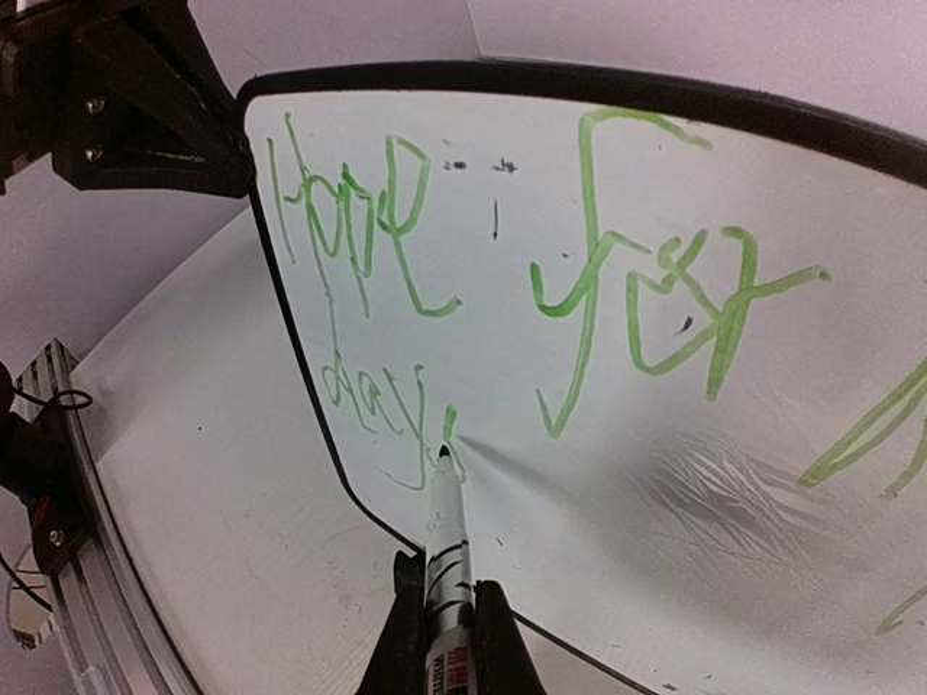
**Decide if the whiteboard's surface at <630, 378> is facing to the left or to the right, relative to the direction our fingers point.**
to the left

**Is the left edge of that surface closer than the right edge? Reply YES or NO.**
NO

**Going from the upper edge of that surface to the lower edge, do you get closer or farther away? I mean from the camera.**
farther away

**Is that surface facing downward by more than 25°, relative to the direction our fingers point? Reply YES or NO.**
NO

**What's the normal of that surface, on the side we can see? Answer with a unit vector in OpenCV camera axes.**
x=-0.61, y=0.50, z=-0.61

